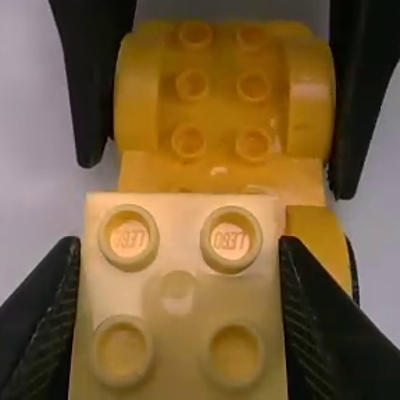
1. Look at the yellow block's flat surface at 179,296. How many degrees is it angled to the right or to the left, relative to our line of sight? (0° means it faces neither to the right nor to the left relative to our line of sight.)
Left by 2°.
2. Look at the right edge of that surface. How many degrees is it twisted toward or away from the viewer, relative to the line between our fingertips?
Toward by 3°.
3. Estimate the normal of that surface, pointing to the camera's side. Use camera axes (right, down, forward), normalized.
(0.00, -0.15, -0.99)
